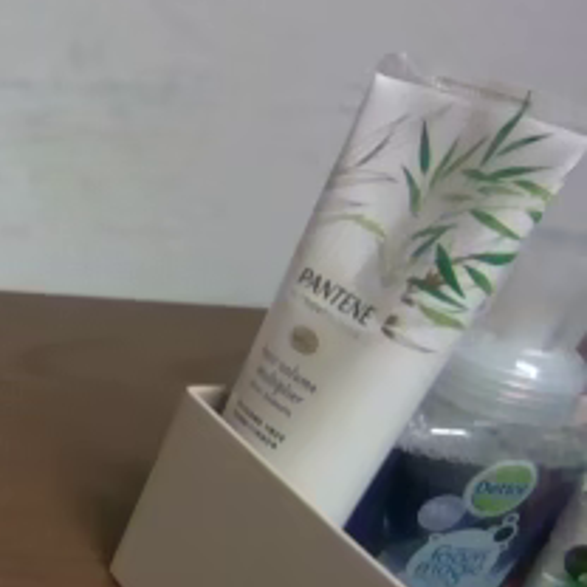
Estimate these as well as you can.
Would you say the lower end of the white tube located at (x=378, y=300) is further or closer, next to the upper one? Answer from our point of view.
further
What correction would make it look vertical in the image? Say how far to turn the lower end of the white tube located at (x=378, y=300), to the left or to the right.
turn it right by 28 degrees
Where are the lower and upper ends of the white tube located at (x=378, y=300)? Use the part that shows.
(x=276, y=498) and (x=500, y=71)
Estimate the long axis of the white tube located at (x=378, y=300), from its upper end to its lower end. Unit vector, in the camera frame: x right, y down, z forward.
(-0.35, 0.92, 0.20)
